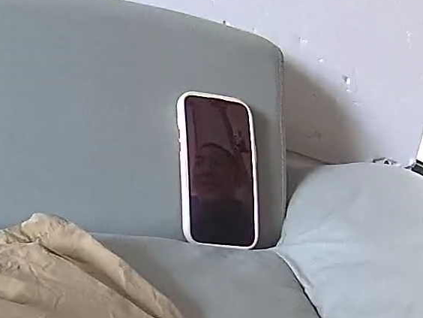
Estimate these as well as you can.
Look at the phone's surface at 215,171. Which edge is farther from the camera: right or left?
right
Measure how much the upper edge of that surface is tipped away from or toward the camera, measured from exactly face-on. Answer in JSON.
{"direction": "away", "degrees": 9}
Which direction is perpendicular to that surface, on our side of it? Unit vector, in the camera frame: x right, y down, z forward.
[0.41, -0.17, -0.90]
